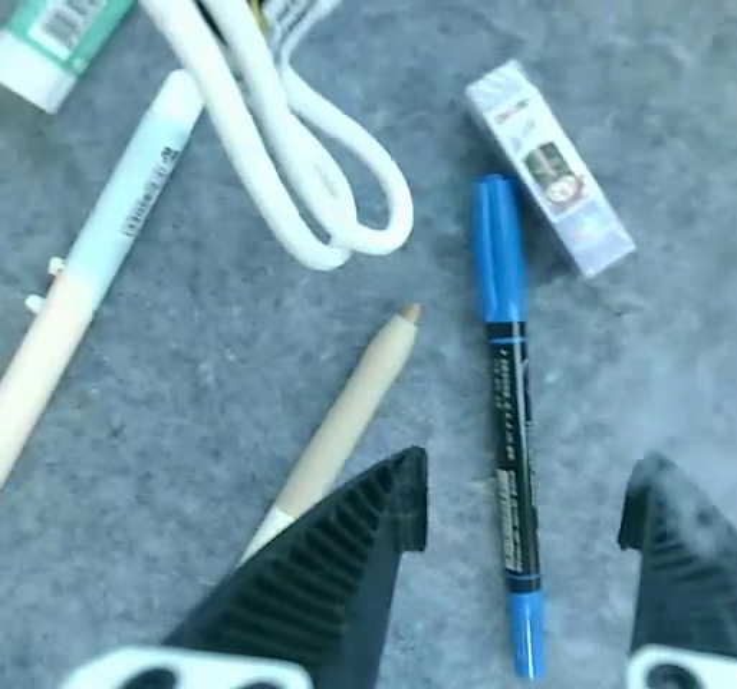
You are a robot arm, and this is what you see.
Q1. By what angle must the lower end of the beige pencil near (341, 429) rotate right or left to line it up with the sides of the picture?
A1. turn it right by 32 degrees

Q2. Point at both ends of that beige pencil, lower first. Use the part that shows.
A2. (254, 567) and (418, 305)

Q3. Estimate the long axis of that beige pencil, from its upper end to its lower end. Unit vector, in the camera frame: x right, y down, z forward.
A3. [-0.52, 0.85, 0.06]

